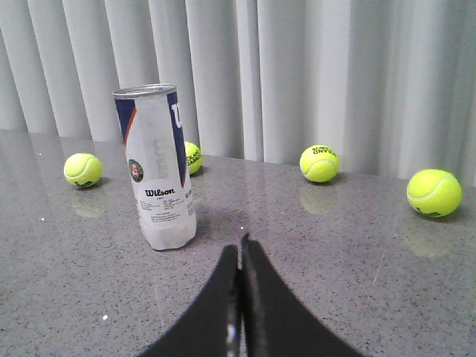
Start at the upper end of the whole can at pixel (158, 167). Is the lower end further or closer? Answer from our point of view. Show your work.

Ends: lower (172, 248); upper (143, 85)
Axis, upper to lower (right, down, forward): [0.07, 0.90, 0.43]
Result: Further

